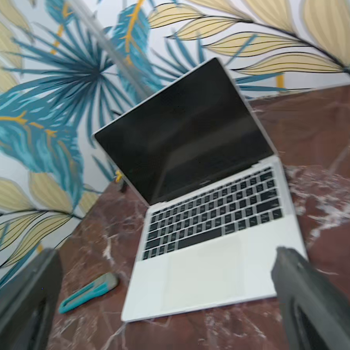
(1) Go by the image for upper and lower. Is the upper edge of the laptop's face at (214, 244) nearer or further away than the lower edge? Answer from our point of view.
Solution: further away
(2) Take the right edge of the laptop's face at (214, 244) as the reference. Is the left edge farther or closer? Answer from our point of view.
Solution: farther
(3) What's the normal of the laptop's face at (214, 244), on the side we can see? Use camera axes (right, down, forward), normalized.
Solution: (-0.58, -0.64, -0.51)
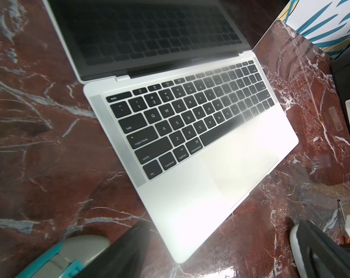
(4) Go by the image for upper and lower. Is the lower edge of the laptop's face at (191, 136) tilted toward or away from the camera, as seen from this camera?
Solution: toward the camera
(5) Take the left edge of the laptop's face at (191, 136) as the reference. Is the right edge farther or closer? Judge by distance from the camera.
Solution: farther
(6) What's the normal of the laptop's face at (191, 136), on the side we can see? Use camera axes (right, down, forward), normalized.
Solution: (0.25, -0.25, -0.94)
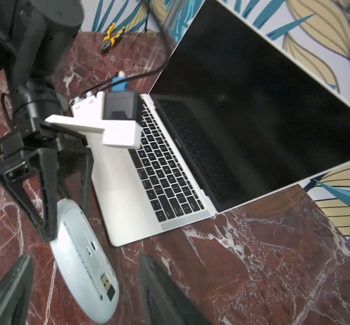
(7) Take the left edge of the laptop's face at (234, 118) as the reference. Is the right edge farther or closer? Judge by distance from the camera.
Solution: closer
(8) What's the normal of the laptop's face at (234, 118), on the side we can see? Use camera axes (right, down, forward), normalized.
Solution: (-0.70, 0.13, -0.70)
